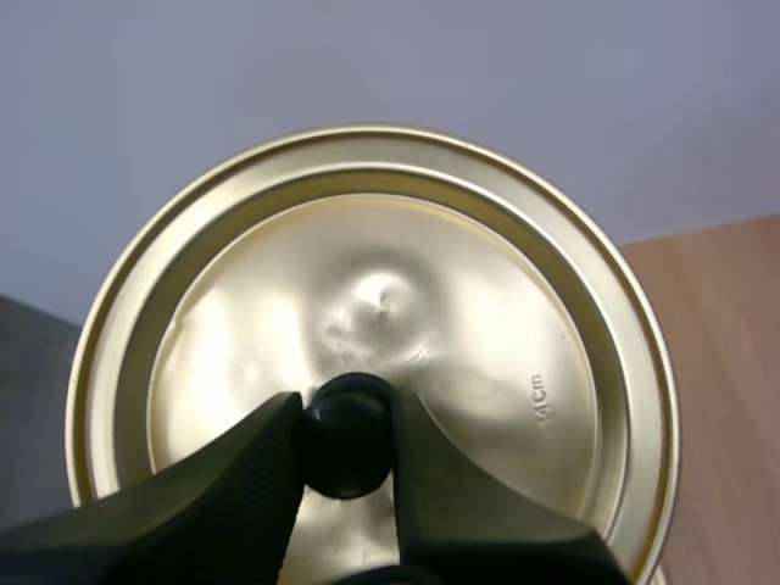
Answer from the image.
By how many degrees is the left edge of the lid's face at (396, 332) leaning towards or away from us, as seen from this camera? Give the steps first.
Normal (right, down, forward): [-0.08, -0.11, -0.99]
Result: 4° away from us
